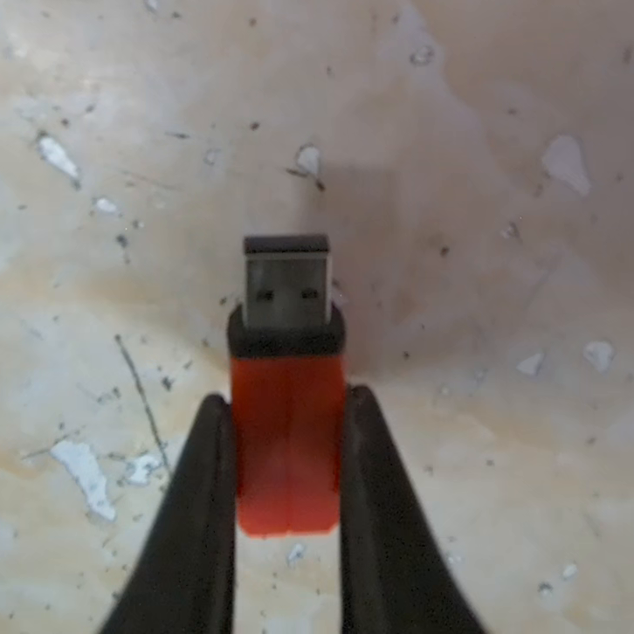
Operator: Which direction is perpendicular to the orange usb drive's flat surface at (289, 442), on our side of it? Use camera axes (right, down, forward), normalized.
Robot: x=0.09, y=0.65, z=-0.76
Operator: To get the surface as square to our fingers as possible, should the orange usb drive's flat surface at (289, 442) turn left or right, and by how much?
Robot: Turn it 2 degrees left.
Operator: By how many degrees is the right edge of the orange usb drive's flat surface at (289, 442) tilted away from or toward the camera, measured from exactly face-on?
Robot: 4 degrees away from the camera.
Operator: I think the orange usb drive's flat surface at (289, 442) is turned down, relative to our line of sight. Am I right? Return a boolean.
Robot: True
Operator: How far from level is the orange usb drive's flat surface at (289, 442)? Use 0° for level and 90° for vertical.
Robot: 4 degrees.
